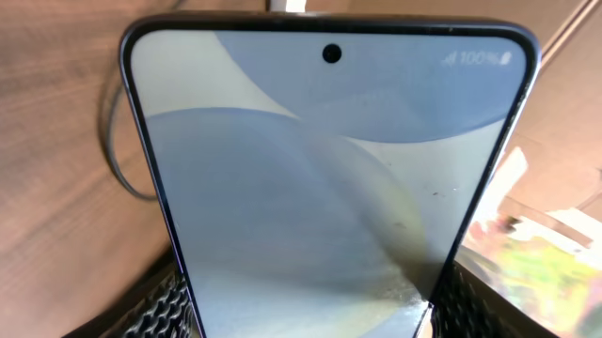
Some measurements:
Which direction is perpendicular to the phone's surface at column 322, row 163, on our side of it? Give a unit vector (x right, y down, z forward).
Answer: [-0.01, 0.53, -0.85]
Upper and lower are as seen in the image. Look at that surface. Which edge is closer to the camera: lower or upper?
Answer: Upper
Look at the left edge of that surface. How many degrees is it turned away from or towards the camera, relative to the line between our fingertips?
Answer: 0 degrees
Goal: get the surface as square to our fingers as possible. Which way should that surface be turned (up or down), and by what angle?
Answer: Turn it up by 6 degrees
